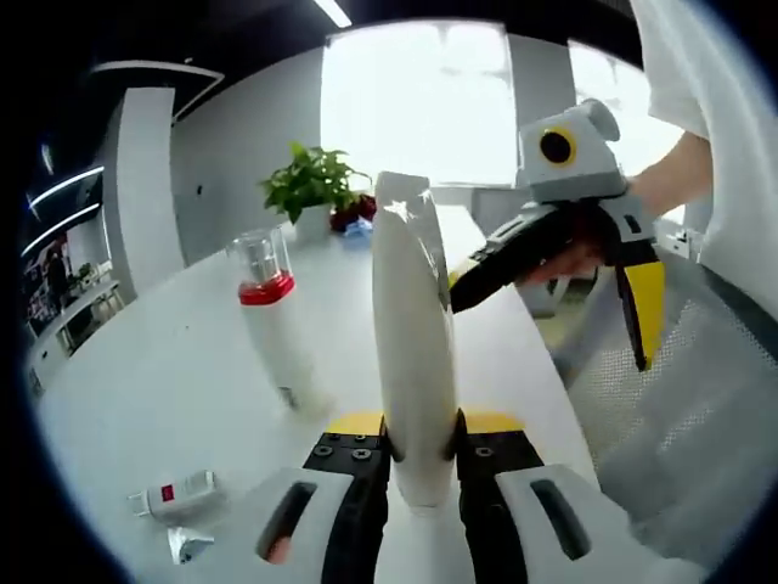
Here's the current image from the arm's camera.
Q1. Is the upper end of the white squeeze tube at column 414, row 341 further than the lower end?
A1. No

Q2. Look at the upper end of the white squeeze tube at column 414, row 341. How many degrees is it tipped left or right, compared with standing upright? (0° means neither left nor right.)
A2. 2° left

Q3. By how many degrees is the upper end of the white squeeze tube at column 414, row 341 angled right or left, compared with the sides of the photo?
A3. 4° left

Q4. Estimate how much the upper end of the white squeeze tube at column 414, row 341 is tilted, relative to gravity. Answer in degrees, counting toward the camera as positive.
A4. -16

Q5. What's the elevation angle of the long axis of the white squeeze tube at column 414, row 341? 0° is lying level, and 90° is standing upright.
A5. 74°

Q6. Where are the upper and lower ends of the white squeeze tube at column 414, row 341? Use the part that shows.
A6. column 402, row 171 and column 427, row 509

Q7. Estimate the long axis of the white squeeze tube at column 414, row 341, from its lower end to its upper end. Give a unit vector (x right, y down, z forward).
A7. x=-0.09, y=-0.99, z=-0.15

